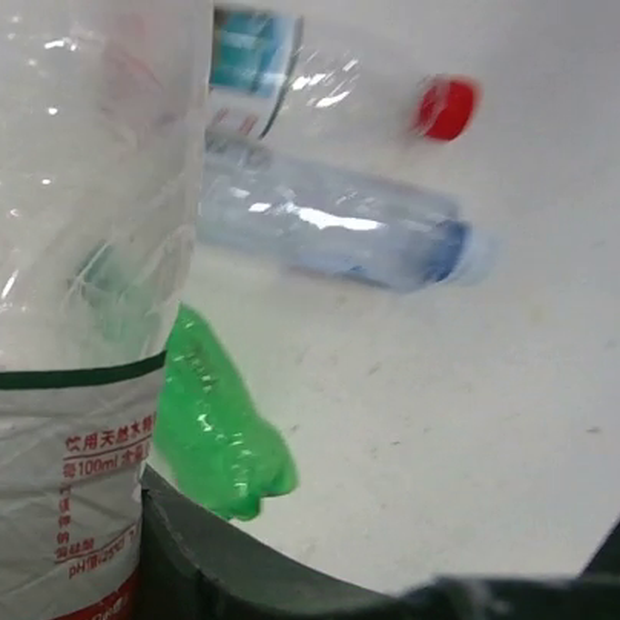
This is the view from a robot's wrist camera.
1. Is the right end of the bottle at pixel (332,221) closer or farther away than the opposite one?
Farther away
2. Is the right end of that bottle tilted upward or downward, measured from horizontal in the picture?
Down
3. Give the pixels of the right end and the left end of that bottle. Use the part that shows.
(491,266) and (193,181)
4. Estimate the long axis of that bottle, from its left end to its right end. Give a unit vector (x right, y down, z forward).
x=0.90, y=0.29, z=0.33
